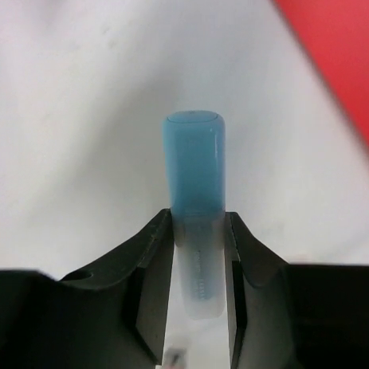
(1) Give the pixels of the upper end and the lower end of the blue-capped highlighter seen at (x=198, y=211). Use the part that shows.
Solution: (x=191, y=111) and (x=204, y=317)
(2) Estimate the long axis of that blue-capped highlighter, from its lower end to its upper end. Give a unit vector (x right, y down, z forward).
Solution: [-0.07, -0.85, -0.52]
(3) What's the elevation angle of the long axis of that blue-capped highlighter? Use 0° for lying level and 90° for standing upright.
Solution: 5°
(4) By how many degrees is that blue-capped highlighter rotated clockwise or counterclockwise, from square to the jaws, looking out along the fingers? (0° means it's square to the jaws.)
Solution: CCW by 1°
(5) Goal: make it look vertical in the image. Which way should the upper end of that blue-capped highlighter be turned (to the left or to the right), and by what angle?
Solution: Turn it right by 4°
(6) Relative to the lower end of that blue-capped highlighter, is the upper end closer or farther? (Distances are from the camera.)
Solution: Closer
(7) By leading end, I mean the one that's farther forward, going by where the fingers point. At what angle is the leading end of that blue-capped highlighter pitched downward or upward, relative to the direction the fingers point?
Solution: Up by 71°
